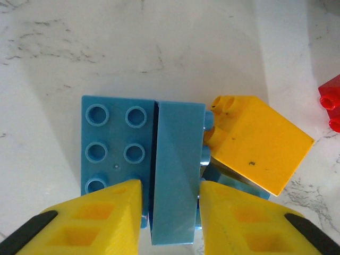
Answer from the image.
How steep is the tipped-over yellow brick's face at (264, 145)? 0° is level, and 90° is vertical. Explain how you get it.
Normal (right, down, forward): (0.15, 0.15, -0.98)
Up: (0.15, 0.15, -0.98)
Result: 0 deg
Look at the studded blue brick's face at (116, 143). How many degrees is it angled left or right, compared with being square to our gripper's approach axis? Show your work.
Normal (right, down, forward): (0.15, 0.14, -0.98)
Fingers: (0.02, -0.50, 0.87)
Result: right by 10 deg
